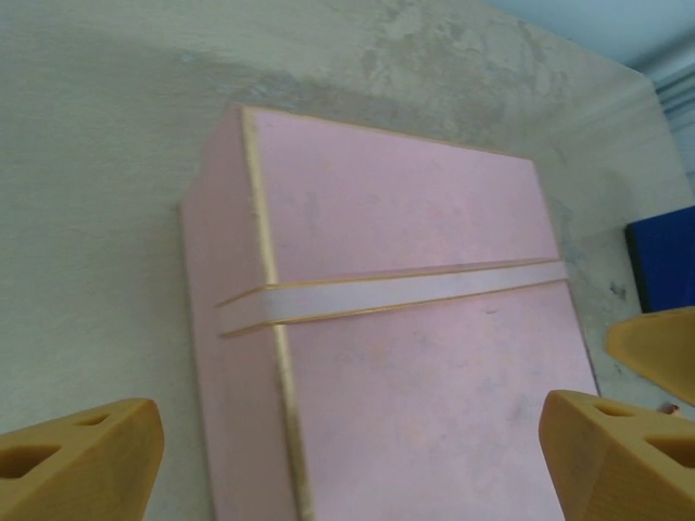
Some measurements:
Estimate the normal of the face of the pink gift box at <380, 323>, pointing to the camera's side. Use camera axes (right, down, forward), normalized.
x=0.56, y=-0.24, z=-0.79
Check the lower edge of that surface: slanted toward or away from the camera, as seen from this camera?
toward
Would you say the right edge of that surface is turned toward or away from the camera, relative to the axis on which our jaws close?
away
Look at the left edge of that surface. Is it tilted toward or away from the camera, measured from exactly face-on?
toward
